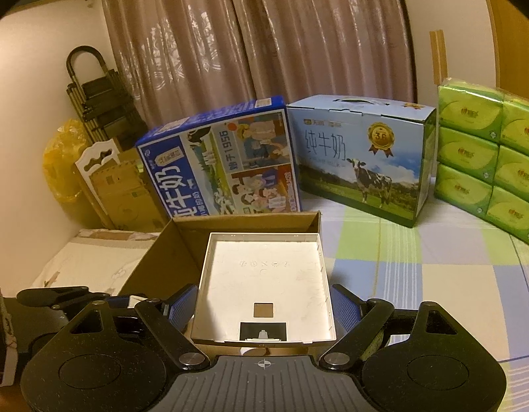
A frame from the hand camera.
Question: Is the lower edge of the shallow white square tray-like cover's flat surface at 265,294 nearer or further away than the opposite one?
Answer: nearer

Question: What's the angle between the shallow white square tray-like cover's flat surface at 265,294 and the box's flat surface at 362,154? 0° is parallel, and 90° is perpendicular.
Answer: 84°

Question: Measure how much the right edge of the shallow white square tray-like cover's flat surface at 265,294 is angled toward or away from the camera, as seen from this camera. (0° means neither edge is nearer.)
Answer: 0°

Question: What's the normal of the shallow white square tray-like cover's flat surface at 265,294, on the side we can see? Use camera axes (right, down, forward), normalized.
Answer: x=-0.01, y=-0.80, z=-0.61

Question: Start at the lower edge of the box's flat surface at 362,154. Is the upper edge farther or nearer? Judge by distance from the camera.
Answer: nearer

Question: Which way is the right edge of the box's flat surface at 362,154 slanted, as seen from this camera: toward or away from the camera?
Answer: toward the camera

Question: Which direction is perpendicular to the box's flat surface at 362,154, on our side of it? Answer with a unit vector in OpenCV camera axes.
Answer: x=-0.70, y=0.51, z=-0.50

